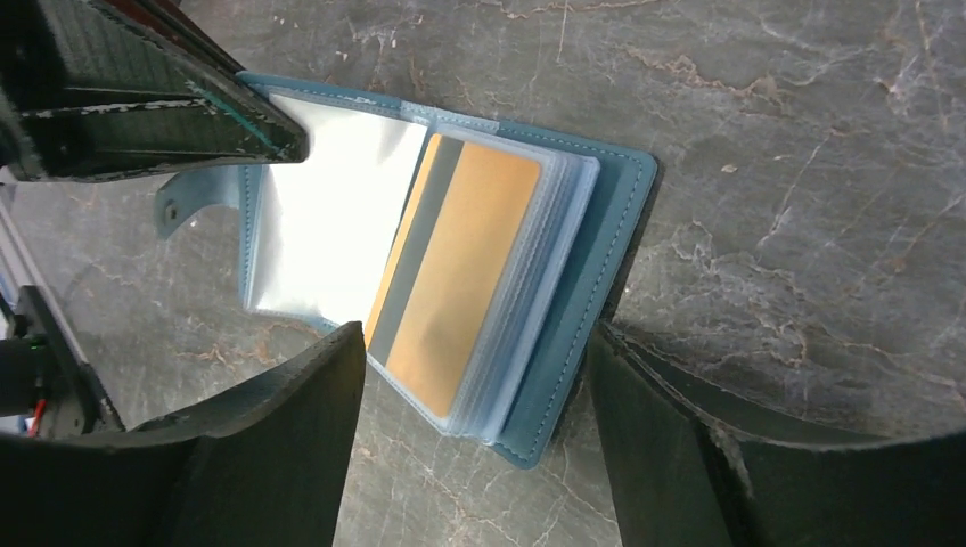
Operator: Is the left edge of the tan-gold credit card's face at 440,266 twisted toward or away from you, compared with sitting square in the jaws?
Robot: Away
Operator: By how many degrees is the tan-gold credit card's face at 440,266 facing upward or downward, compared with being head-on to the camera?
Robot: Up by 10 degrees
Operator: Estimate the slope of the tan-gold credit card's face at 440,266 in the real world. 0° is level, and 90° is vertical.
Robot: 8 degrees
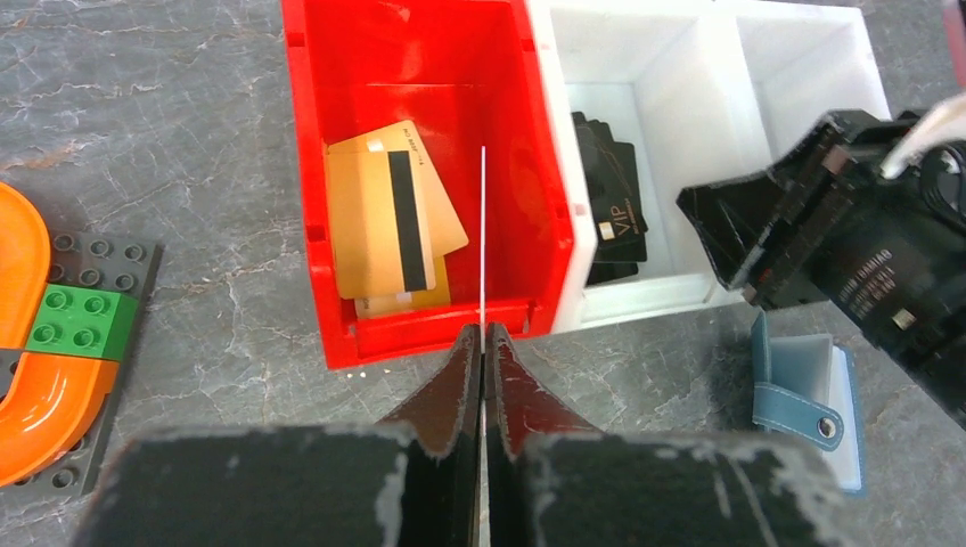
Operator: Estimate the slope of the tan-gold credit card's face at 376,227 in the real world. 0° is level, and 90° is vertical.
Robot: 3 degrees
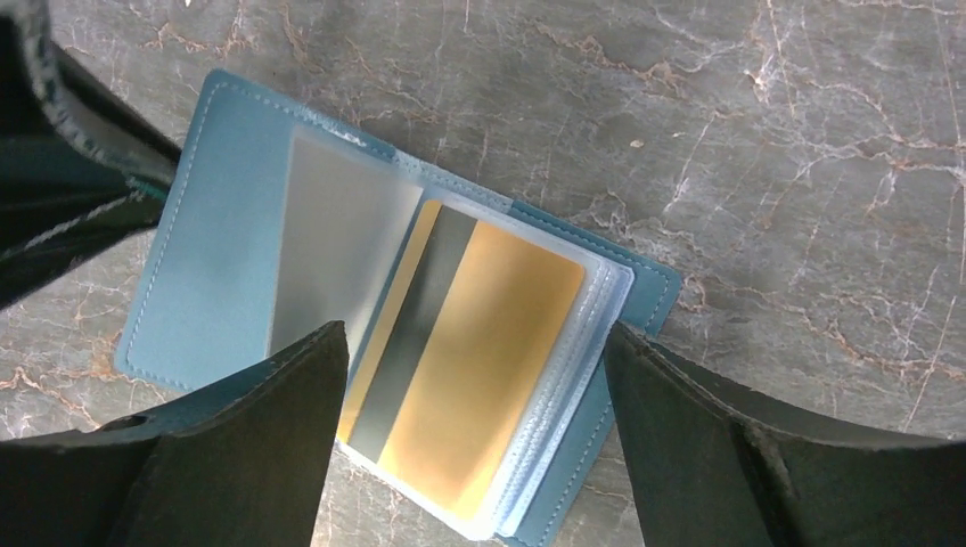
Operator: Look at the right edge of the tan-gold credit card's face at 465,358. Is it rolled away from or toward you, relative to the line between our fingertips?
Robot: Toward
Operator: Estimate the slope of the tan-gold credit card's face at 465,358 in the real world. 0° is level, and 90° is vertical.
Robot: 4 degrees
